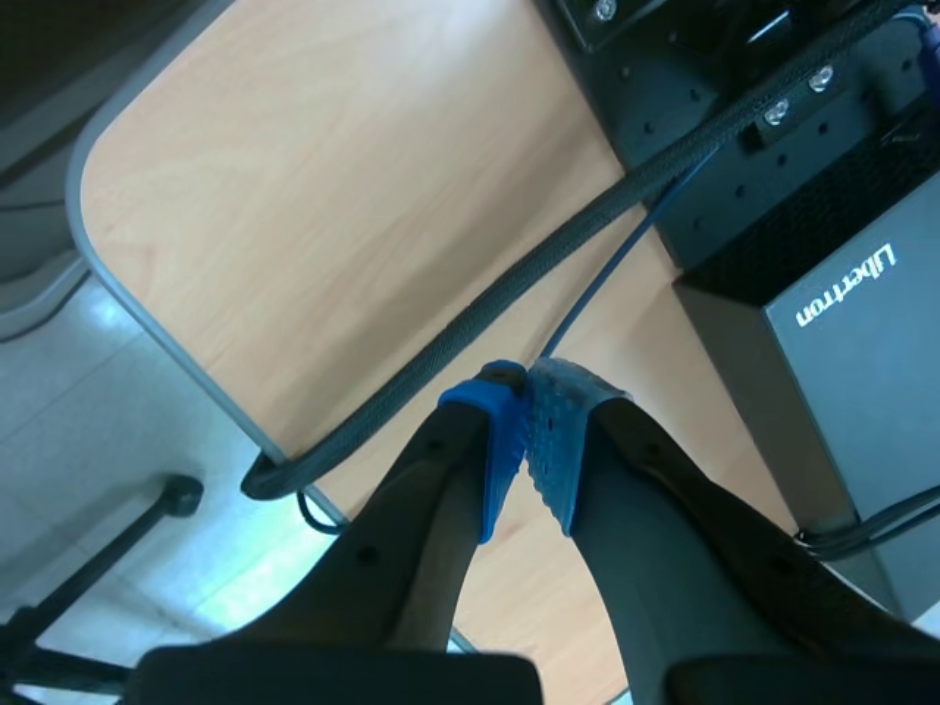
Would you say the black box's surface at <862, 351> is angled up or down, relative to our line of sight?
Down.
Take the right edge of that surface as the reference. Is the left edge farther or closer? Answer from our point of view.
Closer.
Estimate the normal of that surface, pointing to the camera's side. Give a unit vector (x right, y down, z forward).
(0.22, 0.25, -0.94)
